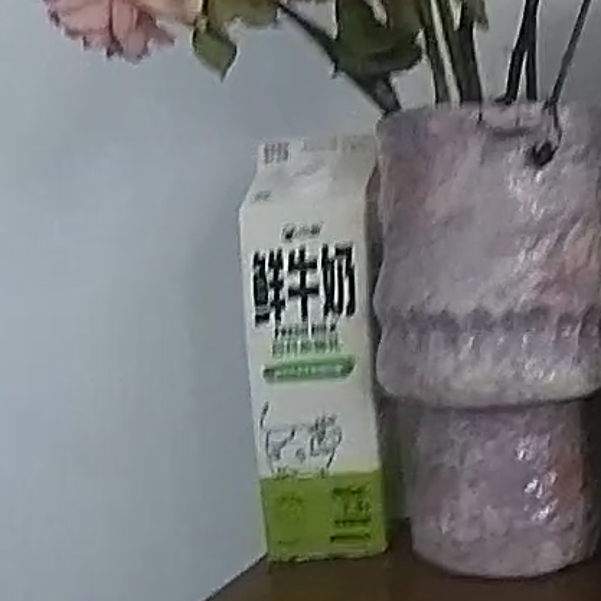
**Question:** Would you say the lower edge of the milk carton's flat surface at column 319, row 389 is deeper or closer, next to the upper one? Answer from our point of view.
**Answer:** deeper

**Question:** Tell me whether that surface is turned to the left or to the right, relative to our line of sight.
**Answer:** left

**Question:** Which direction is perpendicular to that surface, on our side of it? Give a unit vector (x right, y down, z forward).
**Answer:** (-0.29, 0.10, -0.95)

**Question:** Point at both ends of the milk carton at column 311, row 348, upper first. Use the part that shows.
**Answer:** column 305, row 138 and column 330, row 560

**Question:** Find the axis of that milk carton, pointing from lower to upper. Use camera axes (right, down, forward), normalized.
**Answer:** (-0.08, -0.99, -0.07)

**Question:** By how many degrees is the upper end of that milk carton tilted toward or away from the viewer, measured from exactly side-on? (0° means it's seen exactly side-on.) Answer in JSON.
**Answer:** {"direction": "toward", "degrees": 7}

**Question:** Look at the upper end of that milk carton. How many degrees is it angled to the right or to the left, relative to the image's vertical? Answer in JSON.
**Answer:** {"direction": "left", "degrees": 3}

